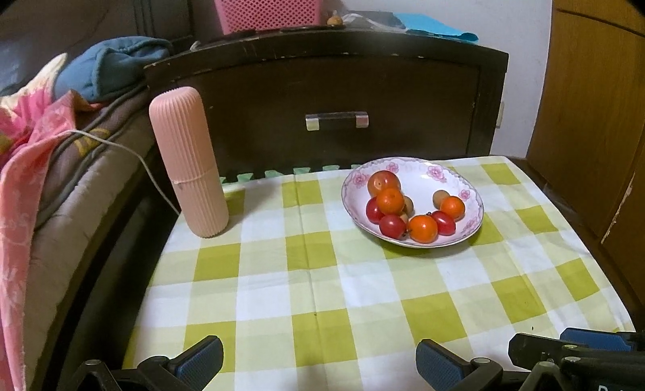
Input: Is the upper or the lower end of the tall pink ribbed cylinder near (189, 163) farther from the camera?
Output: lower
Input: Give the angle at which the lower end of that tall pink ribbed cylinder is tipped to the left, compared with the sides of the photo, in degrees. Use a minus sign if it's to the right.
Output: -18
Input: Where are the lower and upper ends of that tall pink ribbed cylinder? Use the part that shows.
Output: (215, 236) and (168, 91)
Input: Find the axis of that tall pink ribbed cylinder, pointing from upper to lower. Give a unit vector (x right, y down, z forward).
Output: (0.04, 0.81, 0.59)
